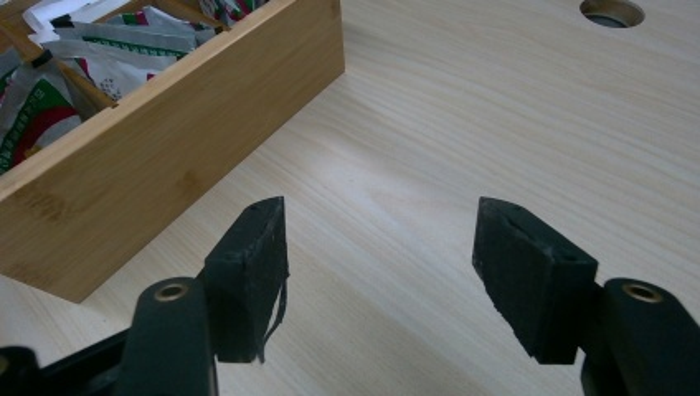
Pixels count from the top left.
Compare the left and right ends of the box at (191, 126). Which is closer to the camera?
left
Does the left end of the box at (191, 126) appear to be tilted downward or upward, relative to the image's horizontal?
down
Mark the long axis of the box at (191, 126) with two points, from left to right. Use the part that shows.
(1, 273) and (344, 9)
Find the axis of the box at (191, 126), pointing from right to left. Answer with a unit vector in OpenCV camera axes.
[-0.61, 0.69, -0.39]
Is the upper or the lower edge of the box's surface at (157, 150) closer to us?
upper
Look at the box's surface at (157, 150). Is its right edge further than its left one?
yes
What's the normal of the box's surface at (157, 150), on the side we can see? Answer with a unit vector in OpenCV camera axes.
[0.79, 0.49, -0.37]
